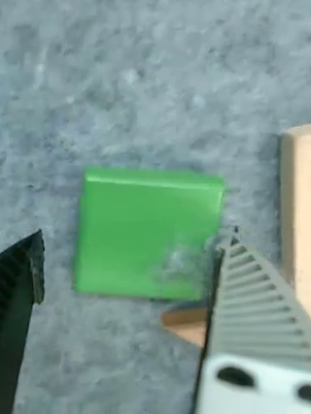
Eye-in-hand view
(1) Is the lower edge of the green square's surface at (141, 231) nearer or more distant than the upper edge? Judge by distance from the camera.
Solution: More distant.
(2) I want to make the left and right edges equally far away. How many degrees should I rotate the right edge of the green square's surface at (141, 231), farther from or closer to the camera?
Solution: Turn it closer to the camera by 5°.
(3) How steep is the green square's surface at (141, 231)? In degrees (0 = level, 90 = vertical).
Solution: 3°.
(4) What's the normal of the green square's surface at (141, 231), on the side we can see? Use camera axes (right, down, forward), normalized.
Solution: (0.11, 0.38, -0.92)
